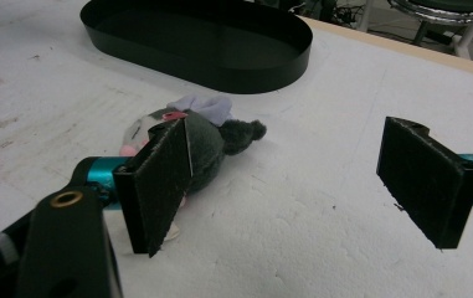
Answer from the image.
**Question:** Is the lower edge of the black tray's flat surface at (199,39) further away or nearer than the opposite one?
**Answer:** nearer

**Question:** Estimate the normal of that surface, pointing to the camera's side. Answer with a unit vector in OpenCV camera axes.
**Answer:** x=-0.05, y=-0.64, z=-0.77

